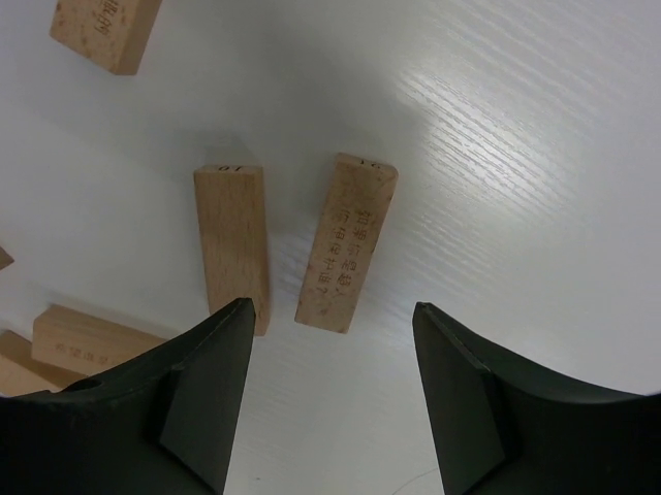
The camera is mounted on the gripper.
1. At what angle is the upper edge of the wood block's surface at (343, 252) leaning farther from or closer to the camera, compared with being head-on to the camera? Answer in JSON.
{"direction": "closer", "degrees": 24}
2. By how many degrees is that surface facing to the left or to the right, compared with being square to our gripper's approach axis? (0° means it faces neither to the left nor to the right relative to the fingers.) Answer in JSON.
{"direction": "left", "degrees": 3}
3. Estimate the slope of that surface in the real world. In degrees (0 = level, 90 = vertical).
0 deg
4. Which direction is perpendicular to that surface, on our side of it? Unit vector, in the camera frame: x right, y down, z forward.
[-0.06, 0.40, -0.92]
